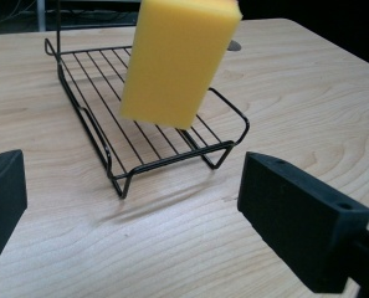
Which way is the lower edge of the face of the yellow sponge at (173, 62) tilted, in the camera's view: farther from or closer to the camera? Farther
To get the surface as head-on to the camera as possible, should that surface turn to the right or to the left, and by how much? Turn it left by 4°
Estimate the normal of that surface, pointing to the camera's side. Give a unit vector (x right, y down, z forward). [0.07, 0.71, -0.70]
